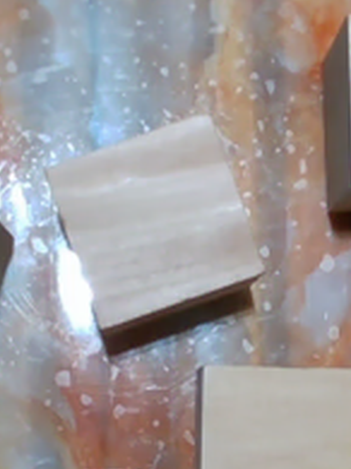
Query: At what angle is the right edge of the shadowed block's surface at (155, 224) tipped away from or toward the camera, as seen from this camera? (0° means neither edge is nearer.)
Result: Away by 1 deg
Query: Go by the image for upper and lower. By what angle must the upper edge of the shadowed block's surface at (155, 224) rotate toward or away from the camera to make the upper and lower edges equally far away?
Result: Turn it toward the camera by 8 deg
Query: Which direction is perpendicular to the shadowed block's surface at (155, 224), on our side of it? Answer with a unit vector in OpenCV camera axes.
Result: (0.03, -0.13, -0.99)
